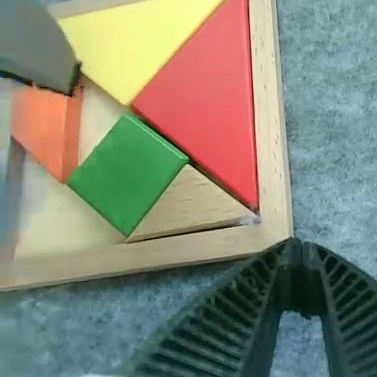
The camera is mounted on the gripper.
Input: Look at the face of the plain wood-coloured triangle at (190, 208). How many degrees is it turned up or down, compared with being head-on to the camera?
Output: 12° up
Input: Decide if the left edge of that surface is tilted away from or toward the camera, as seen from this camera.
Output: away
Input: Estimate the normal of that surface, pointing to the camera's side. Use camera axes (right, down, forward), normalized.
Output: x=-0.45, y=-0.23, z=-0.86
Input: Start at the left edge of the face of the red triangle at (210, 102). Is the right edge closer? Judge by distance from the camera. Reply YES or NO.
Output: YES
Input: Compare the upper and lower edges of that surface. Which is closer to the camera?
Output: lower
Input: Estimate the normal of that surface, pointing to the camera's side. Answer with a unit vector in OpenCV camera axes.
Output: x=-0.44, y=-0.26, z=-0.86
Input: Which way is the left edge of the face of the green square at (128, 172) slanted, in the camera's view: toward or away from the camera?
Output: away
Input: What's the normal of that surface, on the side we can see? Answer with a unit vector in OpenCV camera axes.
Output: x=-0.47, y=-0.24, z=-0.85
